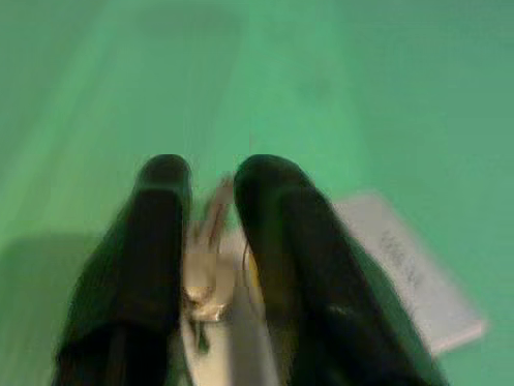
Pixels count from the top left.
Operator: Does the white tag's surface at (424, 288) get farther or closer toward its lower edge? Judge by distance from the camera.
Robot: Closer
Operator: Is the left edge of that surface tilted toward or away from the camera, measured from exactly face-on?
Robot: Toward
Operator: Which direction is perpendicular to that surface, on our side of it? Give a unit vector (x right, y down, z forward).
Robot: x=0.26, y=-0.57, z=-0.78
